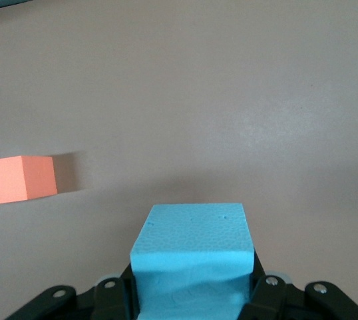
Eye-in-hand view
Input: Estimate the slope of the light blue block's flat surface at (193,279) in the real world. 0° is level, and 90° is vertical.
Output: 10 degrees
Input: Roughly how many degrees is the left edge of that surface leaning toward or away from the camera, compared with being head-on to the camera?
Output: 5 degrees away from the camera
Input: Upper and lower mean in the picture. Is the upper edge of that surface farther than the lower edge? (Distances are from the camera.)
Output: no
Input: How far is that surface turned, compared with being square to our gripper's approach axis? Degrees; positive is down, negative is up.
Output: 4
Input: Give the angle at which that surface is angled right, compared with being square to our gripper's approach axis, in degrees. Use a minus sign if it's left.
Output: -1
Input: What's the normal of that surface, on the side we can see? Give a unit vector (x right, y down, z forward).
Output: [-0.14, 0.18, -0.97]
